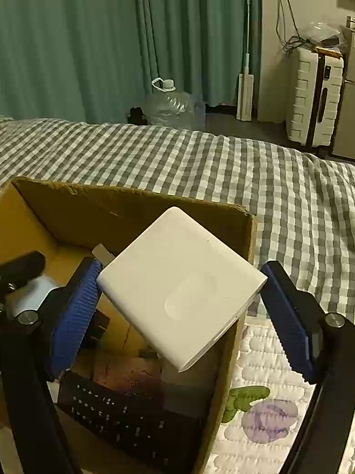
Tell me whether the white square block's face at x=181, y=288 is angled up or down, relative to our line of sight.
Up
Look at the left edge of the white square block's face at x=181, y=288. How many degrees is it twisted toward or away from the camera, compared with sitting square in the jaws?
5 deg away from the camera
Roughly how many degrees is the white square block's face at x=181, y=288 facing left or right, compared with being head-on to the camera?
5 deg left
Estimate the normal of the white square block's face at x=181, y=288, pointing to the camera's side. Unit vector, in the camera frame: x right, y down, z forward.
(-0.10, -0.42, -0.90)
